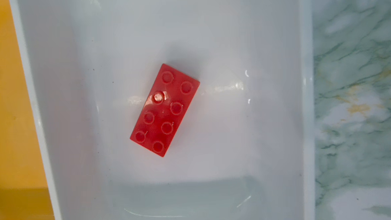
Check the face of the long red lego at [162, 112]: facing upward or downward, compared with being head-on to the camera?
Downward
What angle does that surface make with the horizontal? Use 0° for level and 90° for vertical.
3°
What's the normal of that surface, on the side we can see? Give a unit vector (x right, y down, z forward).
x=0.09, y=0.19, z=-0.98
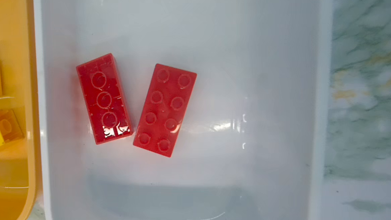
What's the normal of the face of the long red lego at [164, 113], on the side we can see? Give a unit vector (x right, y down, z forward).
x=0.16, y=0.02, z=-0.99
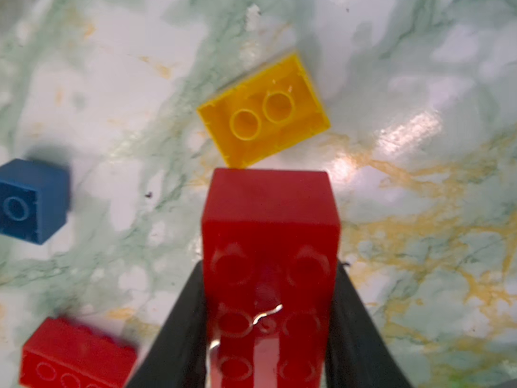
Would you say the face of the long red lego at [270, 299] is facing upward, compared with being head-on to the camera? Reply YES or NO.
NO
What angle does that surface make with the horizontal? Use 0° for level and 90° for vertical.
6°
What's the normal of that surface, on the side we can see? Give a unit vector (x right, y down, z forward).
x=-0.04, y=0.51, z=-0.86
